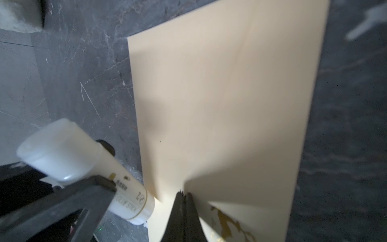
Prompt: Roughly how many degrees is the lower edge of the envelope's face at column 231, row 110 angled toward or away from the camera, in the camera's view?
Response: away by 8°

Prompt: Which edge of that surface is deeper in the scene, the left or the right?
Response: left

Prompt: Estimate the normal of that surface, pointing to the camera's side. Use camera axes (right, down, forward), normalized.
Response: [-0.56, 0.19, -0.81]

